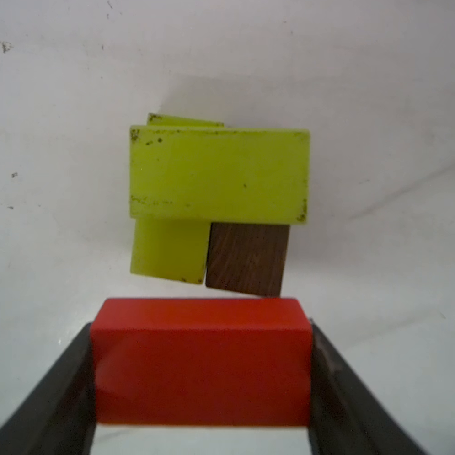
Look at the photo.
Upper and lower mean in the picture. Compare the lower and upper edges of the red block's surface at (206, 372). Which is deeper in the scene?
lower

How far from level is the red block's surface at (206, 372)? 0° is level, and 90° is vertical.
4°

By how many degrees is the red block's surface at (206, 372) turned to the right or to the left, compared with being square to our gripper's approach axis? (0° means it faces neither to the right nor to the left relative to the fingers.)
left by 2°

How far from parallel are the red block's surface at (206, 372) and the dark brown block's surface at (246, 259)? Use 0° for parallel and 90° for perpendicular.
4°

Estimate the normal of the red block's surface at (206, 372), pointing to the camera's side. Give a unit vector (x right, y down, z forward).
(0.06, 0.31, -0.95)

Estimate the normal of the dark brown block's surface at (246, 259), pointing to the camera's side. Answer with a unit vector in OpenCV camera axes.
(0.03, 0.24, -0.97)

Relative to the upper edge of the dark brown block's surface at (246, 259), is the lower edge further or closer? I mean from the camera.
further

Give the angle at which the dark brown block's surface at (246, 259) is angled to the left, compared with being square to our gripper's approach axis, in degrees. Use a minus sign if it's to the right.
4

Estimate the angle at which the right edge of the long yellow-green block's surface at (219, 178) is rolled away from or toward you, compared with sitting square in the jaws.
toward by 4°

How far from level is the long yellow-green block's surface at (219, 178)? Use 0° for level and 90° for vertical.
1°

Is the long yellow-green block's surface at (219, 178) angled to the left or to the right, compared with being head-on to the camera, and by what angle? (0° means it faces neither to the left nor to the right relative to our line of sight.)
0°

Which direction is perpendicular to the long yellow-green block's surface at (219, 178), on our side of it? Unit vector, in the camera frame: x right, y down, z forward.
(0.03, 0.23, -0.97)

